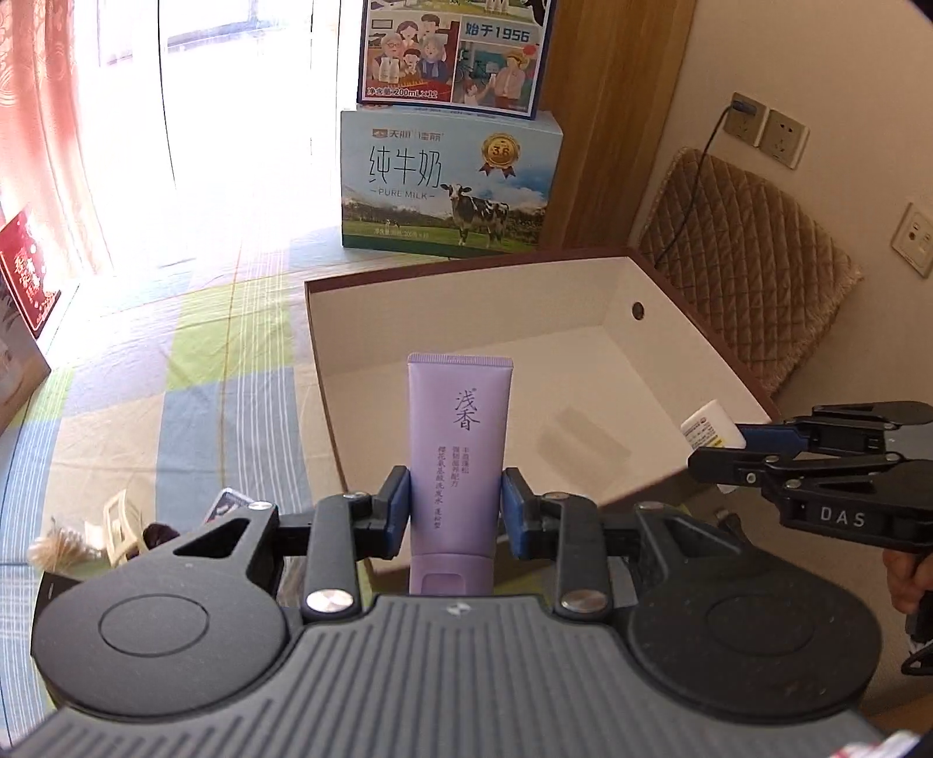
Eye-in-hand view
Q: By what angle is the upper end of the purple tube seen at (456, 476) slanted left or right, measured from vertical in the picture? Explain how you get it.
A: Ends: upper (461, 355); lower (451, 596)
Result: 2° right
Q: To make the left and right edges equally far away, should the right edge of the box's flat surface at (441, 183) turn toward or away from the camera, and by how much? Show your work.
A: Normal (right, down, forward): [-0.05, 0.72, -0.69]
Result: Turn it 6° away from the camera
